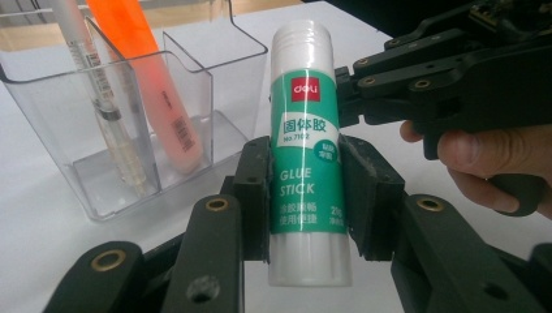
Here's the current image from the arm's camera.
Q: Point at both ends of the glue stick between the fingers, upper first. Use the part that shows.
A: (297, 21) and (314, 286)
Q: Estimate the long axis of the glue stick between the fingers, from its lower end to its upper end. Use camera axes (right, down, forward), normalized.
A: x=-0.01, y=-0.91, z=0.42
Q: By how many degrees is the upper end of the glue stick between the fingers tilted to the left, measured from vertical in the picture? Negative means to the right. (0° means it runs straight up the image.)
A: 4
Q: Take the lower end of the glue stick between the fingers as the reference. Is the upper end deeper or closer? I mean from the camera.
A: Deeper
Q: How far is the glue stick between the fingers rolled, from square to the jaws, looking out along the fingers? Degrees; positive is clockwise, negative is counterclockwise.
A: -1
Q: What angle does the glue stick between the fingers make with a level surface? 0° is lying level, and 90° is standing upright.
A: 18°
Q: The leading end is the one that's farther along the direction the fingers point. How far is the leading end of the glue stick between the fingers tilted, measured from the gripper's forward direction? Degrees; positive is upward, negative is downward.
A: 48
